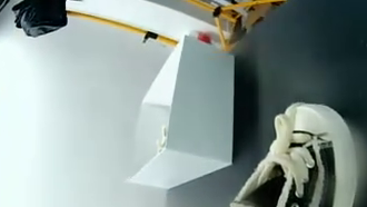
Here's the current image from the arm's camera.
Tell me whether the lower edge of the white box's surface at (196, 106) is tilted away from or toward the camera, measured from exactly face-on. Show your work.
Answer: Normal (right, down, forward): x=0.40, y=-0.43, z=-0.81
Result: Toward
